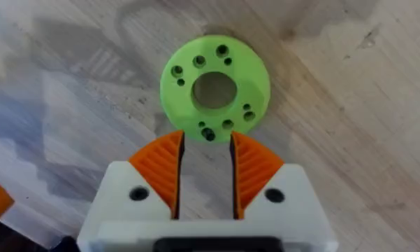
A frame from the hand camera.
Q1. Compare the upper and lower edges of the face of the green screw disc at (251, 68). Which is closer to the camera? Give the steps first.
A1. Normal (right, down, forward): [0.00, 0.44, -0.90]
Result: upper

